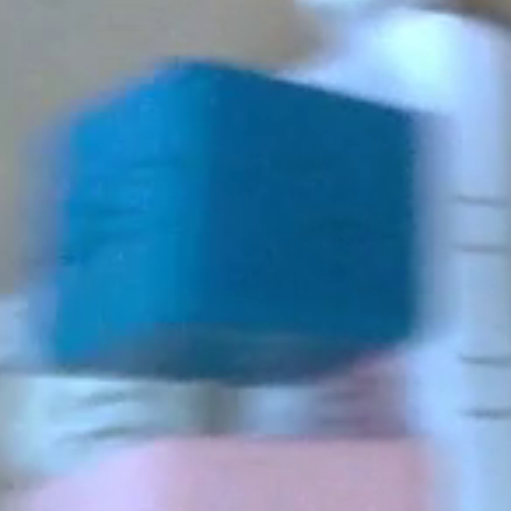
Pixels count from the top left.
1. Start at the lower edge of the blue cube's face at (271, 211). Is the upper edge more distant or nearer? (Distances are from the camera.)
More distant.
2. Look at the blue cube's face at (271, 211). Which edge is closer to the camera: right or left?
Left.
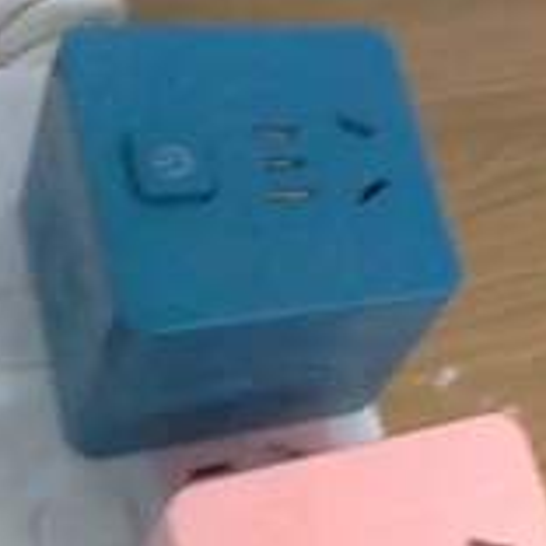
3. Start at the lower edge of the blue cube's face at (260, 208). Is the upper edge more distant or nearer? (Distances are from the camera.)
More distant.
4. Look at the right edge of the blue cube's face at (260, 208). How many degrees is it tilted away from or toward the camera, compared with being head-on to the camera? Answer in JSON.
{"direction": "away", "degrees": 14}
